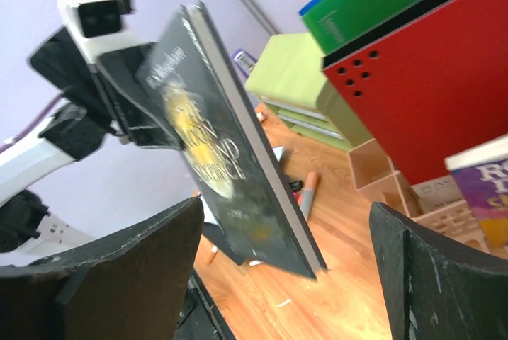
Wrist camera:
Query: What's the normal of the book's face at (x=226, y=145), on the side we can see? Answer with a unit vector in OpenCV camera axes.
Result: [-0.75, 0.45, -0.48]
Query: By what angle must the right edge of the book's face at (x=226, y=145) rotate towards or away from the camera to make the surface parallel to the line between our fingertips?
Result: Turn it away from the camera by 42°
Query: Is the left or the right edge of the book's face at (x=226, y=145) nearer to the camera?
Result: The right edge
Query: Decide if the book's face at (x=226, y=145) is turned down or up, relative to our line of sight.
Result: Down
